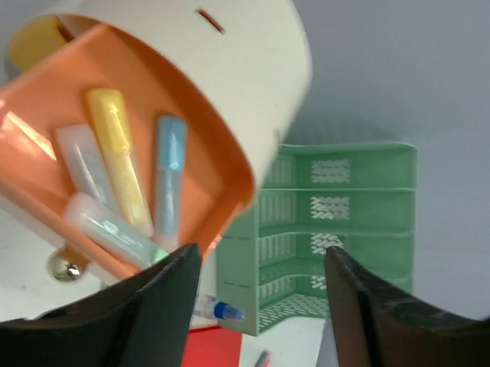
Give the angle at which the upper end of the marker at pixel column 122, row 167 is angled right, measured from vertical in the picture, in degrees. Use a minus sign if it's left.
-14
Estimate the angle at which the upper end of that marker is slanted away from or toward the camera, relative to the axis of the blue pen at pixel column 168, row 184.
Toward by 8 degrees.
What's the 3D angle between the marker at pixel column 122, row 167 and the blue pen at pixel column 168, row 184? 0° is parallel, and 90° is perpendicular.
19 degrees.
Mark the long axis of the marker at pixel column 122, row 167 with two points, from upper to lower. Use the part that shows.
column 102, row 88 and column 140, row 238
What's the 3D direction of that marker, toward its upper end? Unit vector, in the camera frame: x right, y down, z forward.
(-0.15, -0.97, -0.20)
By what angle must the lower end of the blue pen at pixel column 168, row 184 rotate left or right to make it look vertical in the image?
Turn it right by 4 degrees.
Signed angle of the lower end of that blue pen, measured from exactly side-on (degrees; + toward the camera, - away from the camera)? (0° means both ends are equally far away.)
0
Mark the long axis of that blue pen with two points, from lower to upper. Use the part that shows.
column 164, row 251 and column 174, row 116
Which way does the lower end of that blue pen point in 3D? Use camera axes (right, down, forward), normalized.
(-0.09, 1.00, -0.02)
